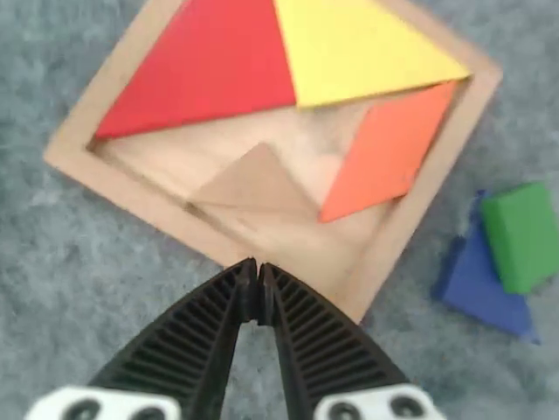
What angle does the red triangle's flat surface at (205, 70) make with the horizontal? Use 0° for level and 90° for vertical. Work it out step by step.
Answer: Normal (right, down, forward): (0.15, 0.01, -0.99)
Up: (0.16, 0.02, -0.99)
Result: 1 deg.
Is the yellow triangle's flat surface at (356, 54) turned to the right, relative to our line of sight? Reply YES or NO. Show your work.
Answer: Normal (right, down, forward): (0.16, 0.01, -0.99)
Result: YES
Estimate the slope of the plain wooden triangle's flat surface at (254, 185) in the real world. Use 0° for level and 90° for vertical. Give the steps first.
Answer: Normal (right, down, forward): (0.15, 0.00, -0.99)
Up: (0.16, 0.02, -0.99)
Result: 1 deg.
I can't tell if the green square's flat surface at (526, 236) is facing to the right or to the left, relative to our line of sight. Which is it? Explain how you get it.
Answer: Normal (right, down, forward): (0.31, -0.04, -0.95)
Result: Right.
